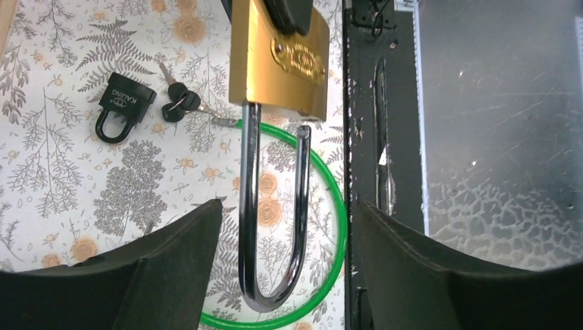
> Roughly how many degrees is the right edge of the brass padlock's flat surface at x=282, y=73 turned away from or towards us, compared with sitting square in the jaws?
away from us by 50 degrees
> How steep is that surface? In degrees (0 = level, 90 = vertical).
42 degrees
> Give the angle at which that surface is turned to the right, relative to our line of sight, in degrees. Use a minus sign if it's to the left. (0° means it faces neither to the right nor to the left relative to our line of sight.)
49
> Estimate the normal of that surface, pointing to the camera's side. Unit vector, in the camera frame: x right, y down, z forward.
x=0.77, y=0.05, z=-0.64
